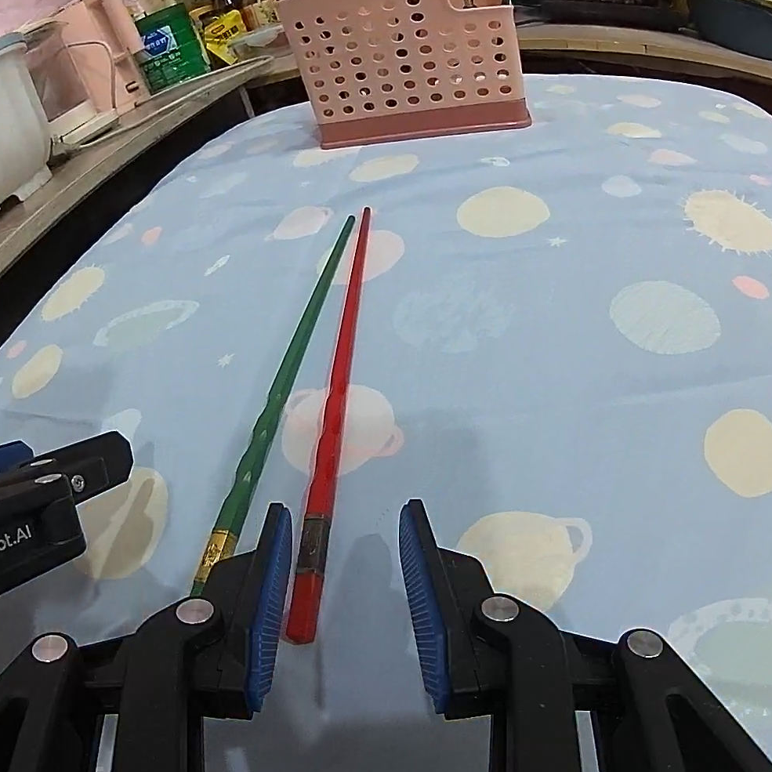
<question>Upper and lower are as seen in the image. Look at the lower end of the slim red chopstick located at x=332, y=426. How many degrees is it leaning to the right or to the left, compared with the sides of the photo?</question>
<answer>Left by 9°</answer>
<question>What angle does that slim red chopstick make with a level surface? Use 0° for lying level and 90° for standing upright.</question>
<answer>1°</answer>
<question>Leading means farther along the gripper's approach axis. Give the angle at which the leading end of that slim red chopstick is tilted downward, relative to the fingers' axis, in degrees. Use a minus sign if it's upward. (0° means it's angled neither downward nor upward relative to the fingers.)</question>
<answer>-34</answer>
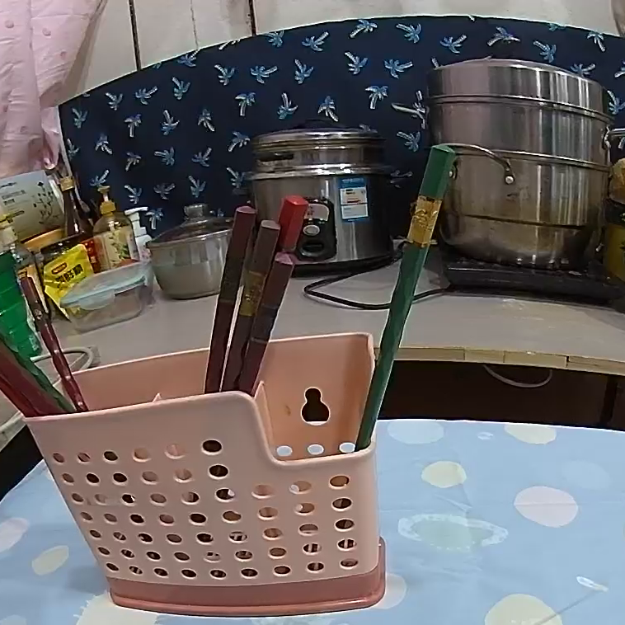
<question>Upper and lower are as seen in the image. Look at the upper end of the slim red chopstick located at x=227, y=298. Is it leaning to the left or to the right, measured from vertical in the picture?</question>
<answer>Right</answer>
